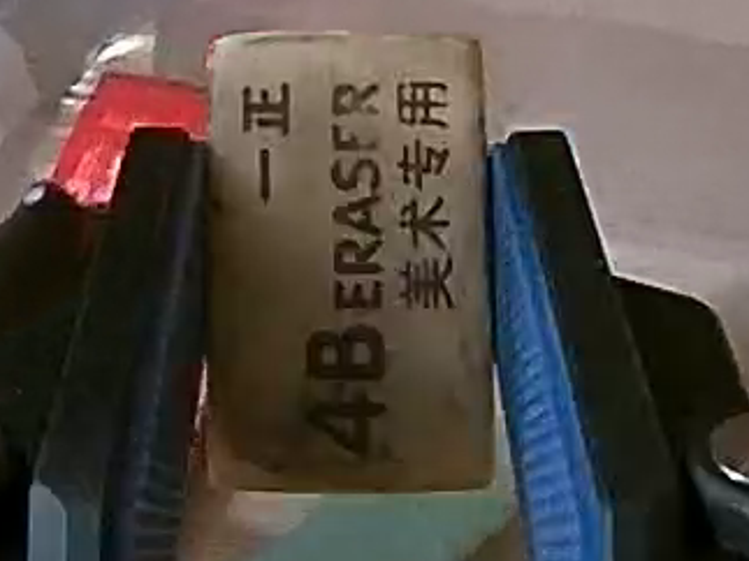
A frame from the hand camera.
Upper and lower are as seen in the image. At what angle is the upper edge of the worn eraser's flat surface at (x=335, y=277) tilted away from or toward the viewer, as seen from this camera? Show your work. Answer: Normal (right, down, forward): x=-0.02, y=-0.04, z=-1.00
Result: 2° away from the viewer
